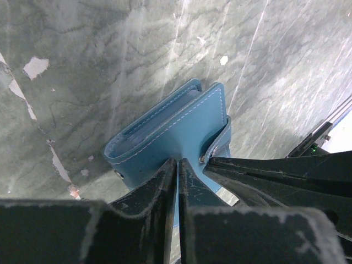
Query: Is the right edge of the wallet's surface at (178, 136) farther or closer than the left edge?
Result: farther
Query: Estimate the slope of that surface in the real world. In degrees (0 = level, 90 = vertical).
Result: 2°
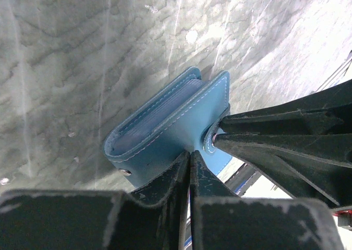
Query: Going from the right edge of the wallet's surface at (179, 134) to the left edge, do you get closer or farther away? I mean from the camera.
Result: closer
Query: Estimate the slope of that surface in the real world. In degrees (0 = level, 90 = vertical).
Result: 1°
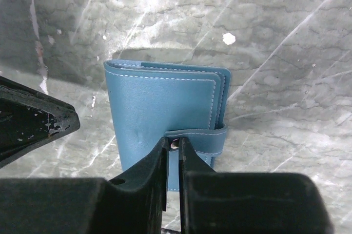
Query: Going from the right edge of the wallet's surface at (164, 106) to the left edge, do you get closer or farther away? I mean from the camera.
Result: farther away
